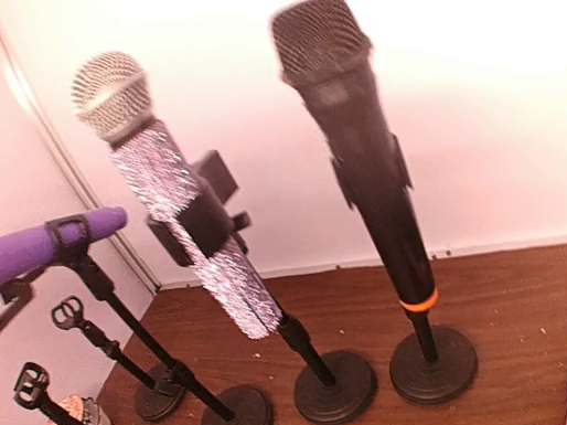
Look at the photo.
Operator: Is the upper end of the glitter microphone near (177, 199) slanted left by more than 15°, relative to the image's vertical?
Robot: Yes.
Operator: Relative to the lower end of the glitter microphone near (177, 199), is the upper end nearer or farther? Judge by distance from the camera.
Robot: Nearer.
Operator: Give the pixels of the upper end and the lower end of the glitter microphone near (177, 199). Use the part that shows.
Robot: (94, 57) and (273, 332)
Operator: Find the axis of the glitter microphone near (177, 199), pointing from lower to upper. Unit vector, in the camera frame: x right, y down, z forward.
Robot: x=-0.43, y=-0.79, z=-0.44
